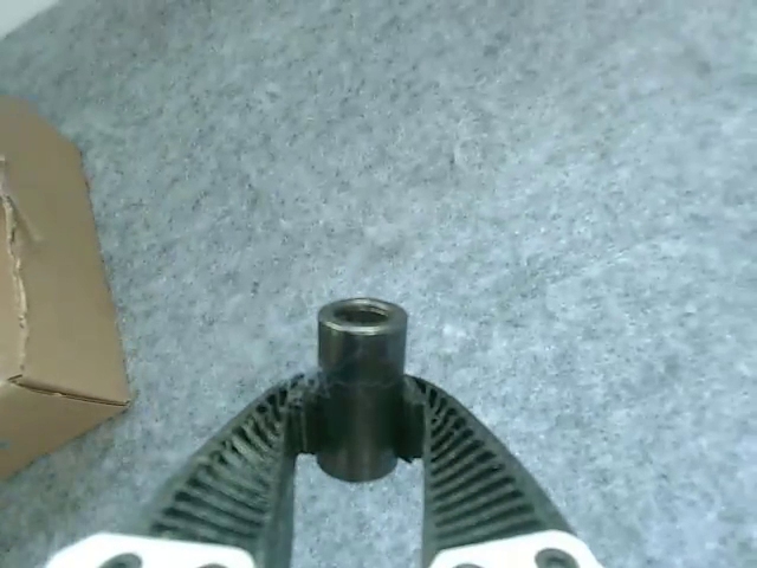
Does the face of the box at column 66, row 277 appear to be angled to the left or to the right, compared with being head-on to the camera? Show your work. Normal (right, down, forward): (0.87, -0.48, -0.09)
Result: to the right
